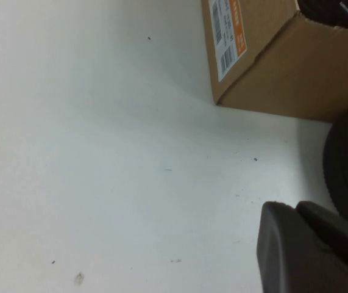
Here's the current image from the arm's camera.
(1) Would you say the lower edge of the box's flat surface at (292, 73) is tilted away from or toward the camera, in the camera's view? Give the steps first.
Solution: Normal (right, down, forward): (0.04, 0.92, -0.40)
Result: away
